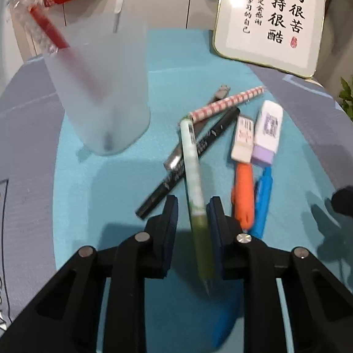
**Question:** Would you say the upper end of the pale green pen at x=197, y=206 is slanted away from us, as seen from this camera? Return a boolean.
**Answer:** True

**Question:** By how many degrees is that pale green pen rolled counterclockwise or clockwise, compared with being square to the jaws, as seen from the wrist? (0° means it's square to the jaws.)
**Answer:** CCW by 10°

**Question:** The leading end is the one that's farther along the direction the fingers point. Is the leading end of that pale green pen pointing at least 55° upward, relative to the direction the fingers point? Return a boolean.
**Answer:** False

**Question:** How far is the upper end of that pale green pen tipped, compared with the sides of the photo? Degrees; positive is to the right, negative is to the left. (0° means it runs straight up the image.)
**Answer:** -8

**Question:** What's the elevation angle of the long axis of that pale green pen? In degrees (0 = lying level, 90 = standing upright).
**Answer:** 6°

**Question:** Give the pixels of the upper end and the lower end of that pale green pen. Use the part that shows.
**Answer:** x=185, y=117 and x=209, y=294

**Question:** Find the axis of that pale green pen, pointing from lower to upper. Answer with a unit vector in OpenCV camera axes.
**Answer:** [-0.08, -0.92, 0.37]

